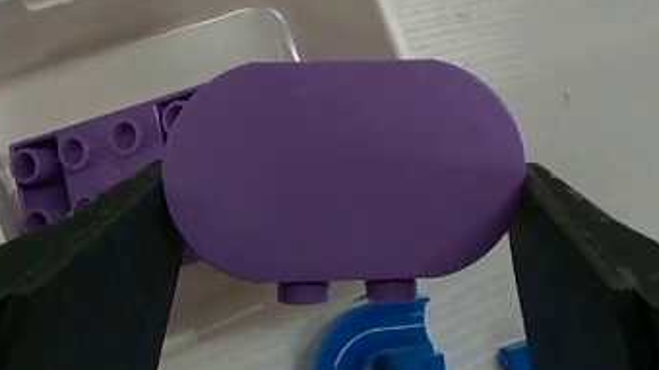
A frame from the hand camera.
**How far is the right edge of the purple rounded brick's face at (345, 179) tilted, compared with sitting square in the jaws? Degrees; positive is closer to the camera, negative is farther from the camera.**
-2

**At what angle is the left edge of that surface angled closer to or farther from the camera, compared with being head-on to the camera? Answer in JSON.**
{"direction": "farther", "degrees": 1}

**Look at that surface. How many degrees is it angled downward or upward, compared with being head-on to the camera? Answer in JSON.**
{"direction": "down", "degrees": 3}

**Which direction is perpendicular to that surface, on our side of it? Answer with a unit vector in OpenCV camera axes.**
[-0.04, 0.06, -1.00]

